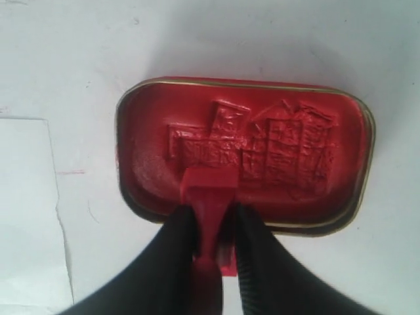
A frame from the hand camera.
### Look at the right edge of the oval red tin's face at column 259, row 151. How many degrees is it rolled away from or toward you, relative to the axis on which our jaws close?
Toward me by 4°

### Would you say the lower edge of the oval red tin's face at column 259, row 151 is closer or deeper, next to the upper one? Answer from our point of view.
Deeper

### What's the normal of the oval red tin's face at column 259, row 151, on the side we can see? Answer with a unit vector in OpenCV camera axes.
x=-0.07, y=0.32, z=-0.94

